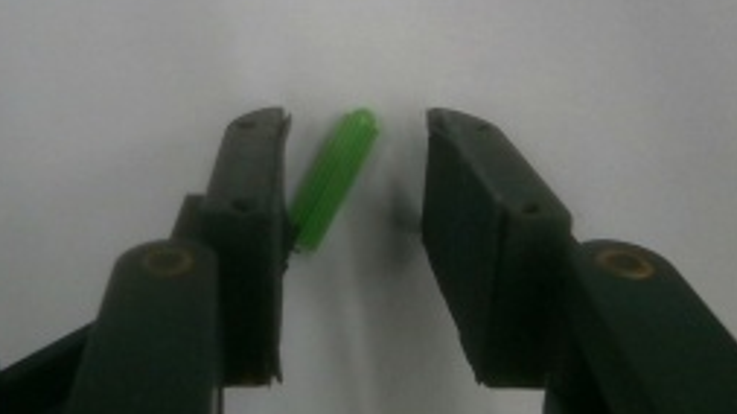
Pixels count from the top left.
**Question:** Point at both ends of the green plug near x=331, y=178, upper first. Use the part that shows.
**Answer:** x=367, y=110 and x=294, y=246

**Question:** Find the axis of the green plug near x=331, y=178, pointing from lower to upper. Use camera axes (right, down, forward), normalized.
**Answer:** (0.48, -0.87, -0.09)

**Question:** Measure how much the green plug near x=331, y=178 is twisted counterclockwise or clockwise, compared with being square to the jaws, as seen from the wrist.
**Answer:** Clockwise by 29 deg.

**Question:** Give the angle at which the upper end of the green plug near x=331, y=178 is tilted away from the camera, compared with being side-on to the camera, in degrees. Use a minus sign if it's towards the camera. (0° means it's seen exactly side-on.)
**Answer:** -5

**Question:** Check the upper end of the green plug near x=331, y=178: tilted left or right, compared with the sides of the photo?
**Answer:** Right.

